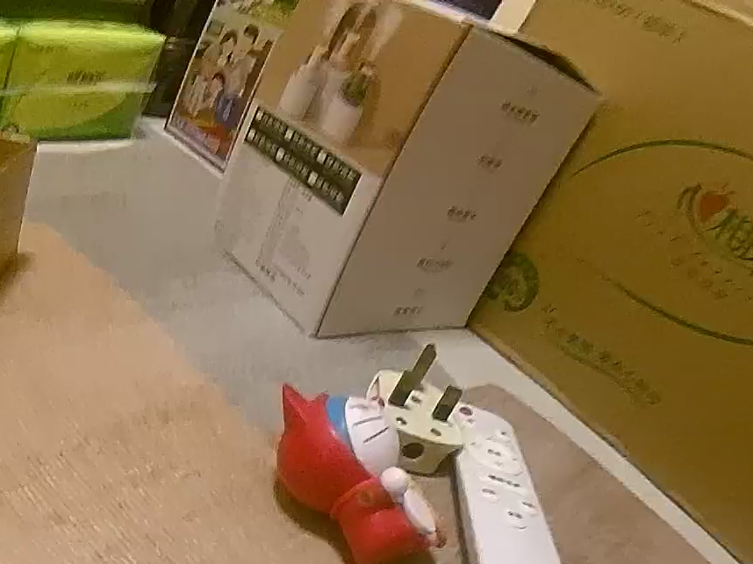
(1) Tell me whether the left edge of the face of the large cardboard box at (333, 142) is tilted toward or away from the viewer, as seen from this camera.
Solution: away
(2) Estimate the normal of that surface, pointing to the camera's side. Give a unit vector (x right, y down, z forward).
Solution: [-0.69, 0.00, -0.72]
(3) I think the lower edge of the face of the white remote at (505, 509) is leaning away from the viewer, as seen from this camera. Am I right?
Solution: no
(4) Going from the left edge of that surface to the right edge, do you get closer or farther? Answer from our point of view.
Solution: farther
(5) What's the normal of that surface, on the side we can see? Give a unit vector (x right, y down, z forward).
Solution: [0.37, -0.88, -0.31]
